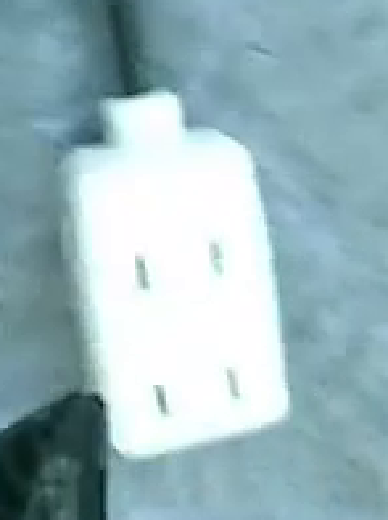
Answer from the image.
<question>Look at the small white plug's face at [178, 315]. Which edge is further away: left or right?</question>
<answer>the right edge</answer>
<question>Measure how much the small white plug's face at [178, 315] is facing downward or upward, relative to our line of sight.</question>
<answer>11 degrees downward</answer>
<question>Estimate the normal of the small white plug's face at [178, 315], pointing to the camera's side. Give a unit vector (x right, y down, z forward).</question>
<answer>x=0.22, y=0.14, z=-0.97</answer>
